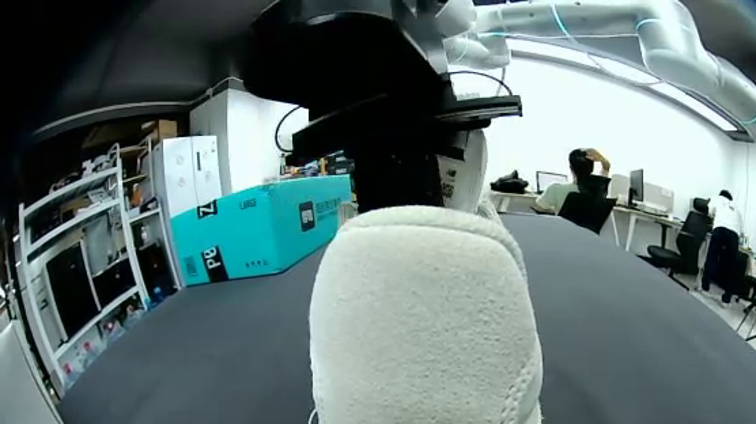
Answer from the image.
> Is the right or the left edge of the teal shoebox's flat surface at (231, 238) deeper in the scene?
Left
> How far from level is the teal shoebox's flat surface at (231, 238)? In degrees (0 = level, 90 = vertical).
89°
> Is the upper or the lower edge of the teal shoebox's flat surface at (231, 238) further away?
Lower
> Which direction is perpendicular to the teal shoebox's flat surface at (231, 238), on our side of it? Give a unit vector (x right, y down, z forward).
(-0.22, 0.15, -0.96)
